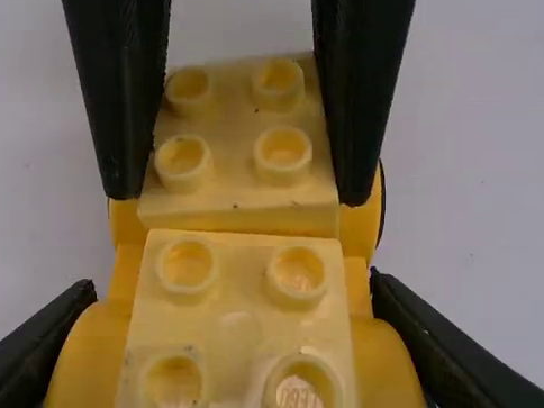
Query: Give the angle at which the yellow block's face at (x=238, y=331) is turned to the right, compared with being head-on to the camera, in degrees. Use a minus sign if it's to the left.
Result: 0
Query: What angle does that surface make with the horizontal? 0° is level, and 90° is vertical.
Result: 2 degrees
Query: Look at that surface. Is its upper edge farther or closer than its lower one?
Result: Farther
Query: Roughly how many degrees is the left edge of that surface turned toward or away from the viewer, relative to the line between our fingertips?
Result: 0 degrees
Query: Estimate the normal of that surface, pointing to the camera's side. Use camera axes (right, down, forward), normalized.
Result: x=0.06, y=-0.50, z=-0.86
